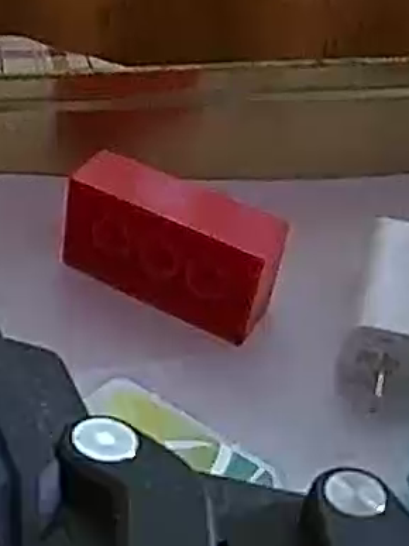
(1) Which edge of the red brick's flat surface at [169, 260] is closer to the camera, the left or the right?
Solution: The right edge
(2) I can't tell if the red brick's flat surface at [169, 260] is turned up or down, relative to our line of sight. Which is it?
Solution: Down
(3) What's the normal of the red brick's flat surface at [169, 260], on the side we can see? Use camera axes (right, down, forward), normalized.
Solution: (-0.44, 0.51, -0.74)
